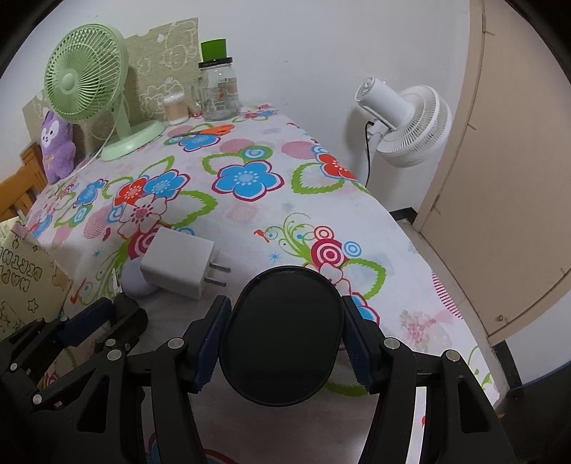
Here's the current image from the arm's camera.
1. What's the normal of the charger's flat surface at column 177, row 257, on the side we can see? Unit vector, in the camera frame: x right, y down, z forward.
x=0.31, y=-0.61, z=-0.73
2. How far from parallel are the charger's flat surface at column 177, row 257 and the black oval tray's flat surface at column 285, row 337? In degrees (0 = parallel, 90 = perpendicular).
21 degrees
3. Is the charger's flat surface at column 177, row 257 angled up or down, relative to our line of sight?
up
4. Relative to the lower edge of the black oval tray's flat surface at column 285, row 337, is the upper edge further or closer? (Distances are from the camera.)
further
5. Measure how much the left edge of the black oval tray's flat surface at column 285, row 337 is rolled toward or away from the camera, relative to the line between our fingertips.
away from the camera by 3 degrees
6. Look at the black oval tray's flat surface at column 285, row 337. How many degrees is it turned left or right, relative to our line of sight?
left by 2 degrees
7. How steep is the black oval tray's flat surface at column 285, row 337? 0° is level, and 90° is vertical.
3 degrees
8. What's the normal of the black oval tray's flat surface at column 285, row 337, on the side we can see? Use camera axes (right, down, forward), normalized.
x=-0.04, y=-0.65, z=-0.76
